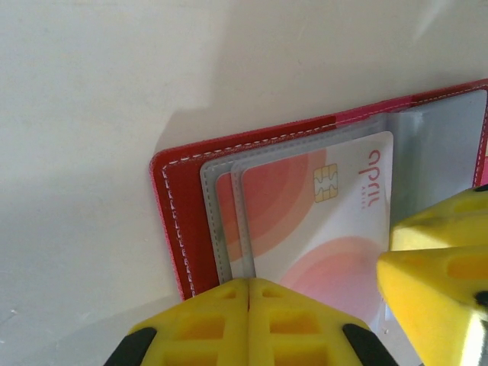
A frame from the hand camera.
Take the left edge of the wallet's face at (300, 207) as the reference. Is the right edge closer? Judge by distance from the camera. No
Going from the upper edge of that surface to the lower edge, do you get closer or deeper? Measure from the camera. Deeper
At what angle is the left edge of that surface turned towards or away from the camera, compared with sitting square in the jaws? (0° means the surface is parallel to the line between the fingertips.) Towards the camera by 26 deg
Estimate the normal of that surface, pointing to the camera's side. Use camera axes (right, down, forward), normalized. x=0.43, y=0.25, z=-0.87
